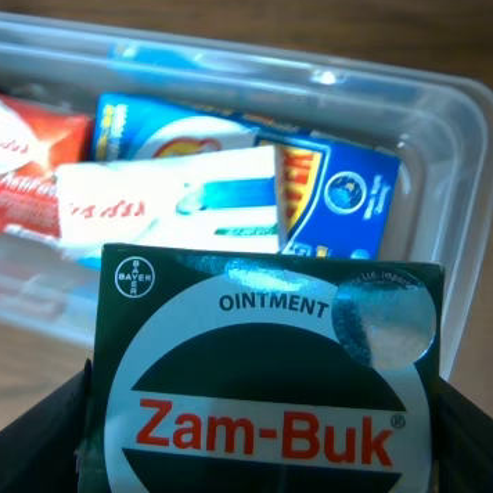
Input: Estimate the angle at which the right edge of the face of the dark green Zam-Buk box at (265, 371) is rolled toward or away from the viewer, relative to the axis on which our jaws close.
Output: Toward the viewer by 2°.
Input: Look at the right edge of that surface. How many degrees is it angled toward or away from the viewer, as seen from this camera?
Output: Toward the viewer by 2°.
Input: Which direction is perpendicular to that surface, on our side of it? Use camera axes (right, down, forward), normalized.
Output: [-0.07, -0.15, -0.99]
